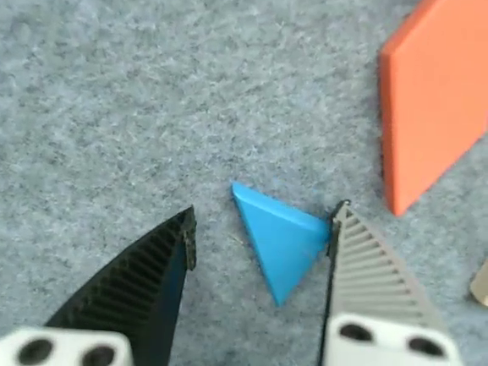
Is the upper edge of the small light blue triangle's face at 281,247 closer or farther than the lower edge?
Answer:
Closer
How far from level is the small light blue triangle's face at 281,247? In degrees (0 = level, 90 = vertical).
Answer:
2°
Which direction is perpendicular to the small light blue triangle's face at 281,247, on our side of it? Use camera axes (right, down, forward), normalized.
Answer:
[0.03, 0.46, -0.89]
